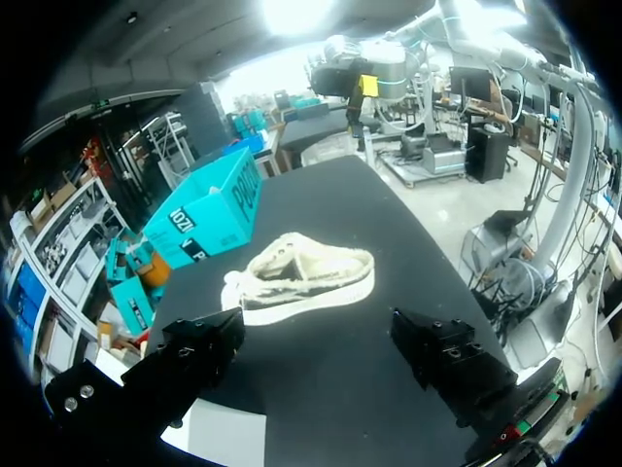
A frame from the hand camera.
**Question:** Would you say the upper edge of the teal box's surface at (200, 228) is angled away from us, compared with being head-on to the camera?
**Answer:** no

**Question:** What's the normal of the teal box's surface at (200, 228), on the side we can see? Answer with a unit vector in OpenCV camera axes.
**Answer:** (0.14, 0.60, -0.79)

